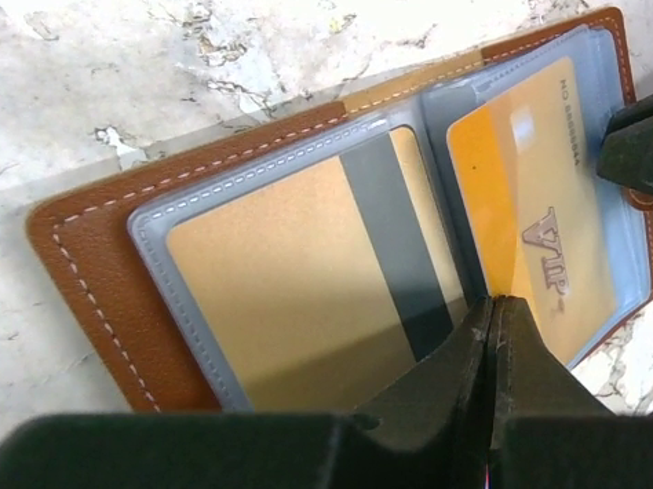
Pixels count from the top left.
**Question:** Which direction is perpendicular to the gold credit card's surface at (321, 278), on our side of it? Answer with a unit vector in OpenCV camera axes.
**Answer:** (0.43, 0.17, -0.89)

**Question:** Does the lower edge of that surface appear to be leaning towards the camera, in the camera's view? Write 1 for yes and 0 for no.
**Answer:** 0

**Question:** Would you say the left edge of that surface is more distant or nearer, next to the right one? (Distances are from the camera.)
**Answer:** Nearer

